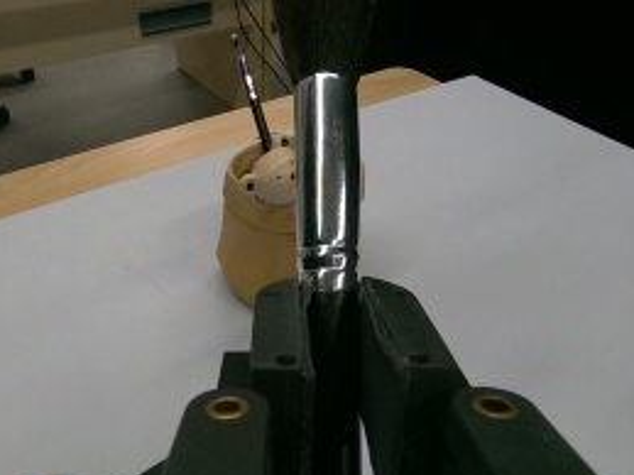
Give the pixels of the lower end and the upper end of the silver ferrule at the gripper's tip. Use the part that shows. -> [329, 290] and [325, 74]
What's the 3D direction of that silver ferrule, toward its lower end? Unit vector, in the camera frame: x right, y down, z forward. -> [0.02, 0.97, -0.22]
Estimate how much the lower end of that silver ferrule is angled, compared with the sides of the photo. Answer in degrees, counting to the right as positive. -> 1
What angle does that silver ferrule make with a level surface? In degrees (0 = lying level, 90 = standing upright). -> 39 deg
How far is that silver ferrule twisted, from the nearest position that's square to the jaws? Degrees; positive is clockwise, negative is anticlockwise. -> -1
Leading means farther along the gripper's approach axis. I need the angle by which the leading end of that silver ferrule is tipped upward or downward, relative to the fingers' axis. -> 64 deg upward
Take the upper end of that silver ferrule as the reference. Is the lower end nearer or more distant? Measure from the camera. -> nearer
